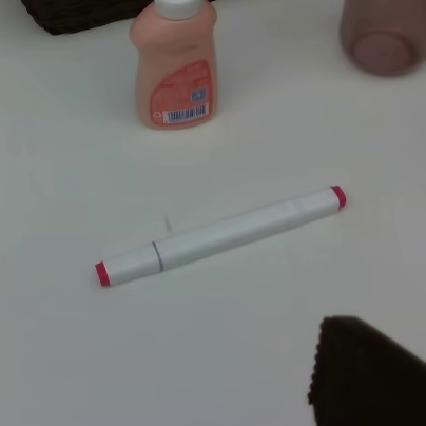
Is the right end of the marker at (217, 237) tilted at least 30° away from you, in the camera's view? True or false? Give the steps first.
Ends: right (345, 196); left (98, 276)
Axis, left to right (right, down, forward): x=0.92, y=-0.31, z=0.25
Result: false
